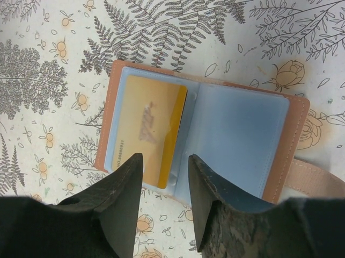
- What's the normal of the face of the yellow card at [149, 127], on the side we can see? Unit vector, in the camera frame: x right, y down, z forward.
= [-0.37, 0.07, -0.92]
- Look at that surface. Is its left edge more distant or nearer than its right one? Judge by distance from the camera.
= more distant
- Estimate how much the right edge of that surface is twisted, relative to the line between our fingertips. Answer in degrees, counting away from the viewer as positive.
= -23
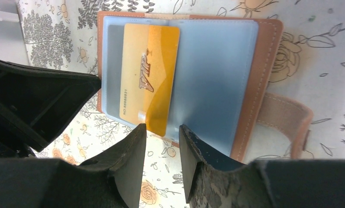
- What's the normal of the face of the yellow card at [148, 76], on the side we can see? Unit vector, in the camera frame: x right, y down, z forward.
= [-0.52, 0.20, -0.83]
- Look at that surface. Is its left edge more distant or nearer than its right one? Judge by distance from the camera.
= more distant
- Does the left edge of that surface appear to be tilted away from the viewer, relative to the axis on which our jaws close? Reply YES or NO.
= YES
